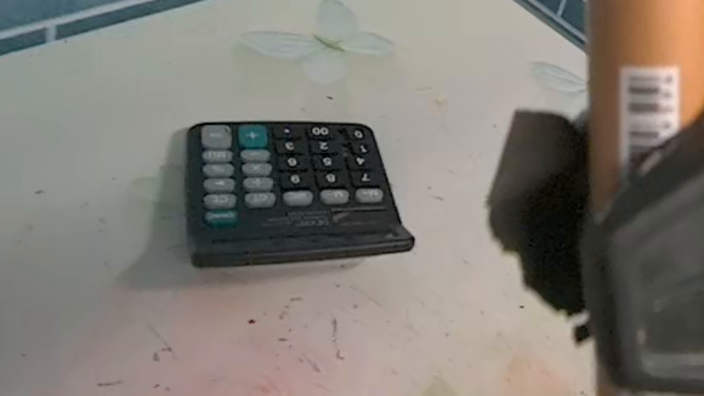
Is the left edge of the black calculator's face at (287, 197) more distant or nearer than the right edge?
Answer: Nearer
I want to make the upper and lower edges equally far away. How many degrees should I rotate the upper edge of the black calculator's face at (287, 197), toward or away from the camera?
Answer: Turn it toward the camera by 52 deg
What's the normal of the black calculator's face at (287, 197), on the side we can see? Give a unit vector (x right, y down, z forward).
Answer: (0.15, -0.78, -0.61)
